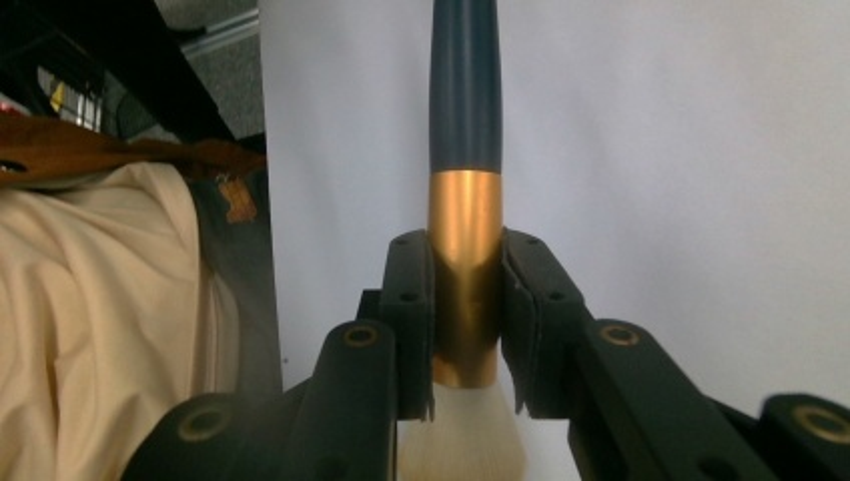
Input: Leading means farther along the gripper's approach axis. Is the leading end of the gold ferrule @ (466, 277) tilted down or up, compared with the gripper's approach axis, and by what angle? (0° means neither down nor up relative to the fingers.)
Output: up by 74°
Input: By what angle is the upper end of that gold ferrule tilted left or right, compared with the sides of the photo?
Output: 0°
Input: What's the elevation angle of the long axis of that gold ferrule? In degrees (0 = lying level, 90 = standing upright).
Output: 20°
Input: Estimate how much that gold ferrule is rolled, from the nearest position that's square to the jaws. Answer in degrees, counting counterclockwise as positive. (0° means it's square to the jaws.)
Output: 1
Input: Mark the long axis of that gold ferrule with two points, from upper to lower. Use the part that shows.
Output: (466, 171) and (467, 387)
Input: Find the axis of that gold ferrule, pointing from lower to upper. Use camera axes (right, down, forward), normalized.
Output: x=-0.01, y=-1.00, z=-0.03
